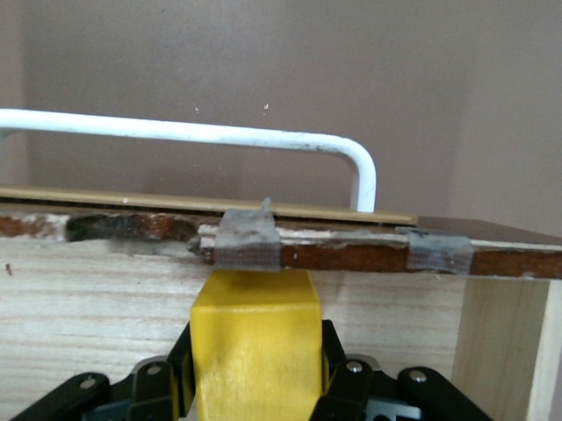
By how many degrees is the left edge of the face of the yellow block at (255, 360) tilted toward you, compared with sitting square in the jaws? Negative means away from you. 3
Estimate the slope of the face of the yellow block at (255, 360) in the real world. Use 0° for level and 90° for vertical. 9 degrees
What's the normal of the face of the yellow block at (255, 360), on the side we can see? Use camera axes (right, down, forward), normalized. [0.05, 0.03, -1.00]
